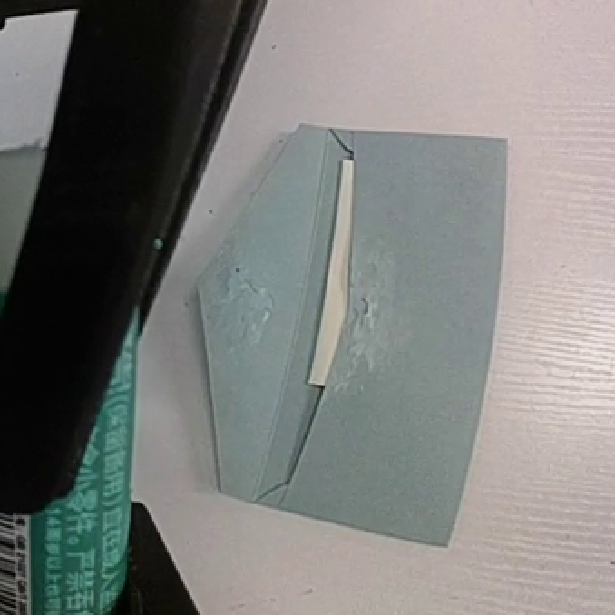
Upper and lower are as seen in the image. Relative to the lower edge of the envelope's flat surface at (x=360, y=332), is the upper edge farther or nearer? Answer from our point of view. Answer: Farther
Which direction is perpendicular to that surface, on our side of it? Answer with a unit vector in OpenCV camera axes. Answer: (-0.19, -0.19, -0.96)
